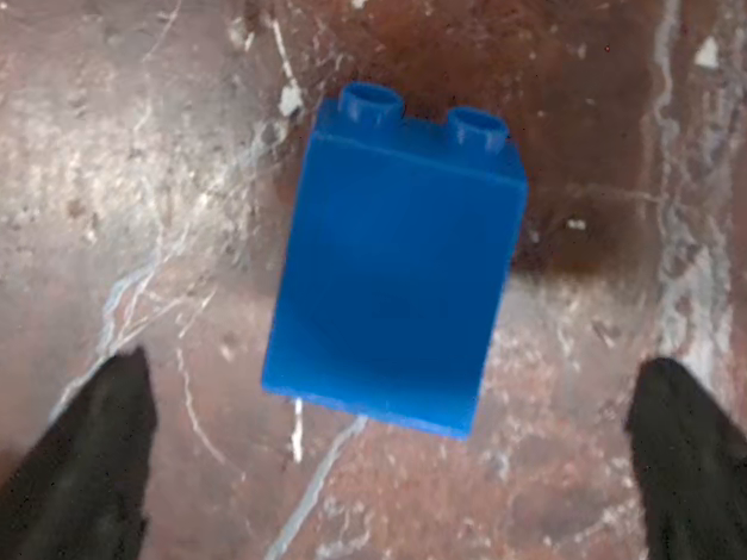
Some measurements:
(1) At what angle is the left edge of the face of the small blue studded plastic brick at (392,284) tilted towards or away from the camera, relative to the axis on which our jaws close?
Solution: away by 3°
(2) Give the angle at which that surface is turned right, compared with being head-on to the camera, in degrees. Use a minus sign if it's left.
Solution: -2
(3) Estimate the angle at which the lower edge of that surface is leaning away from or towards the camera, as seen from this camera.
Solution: away by 29°
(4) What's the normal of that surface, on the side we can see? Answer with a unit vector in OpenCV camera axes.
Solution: (-0.05, 0.49, -0.87)
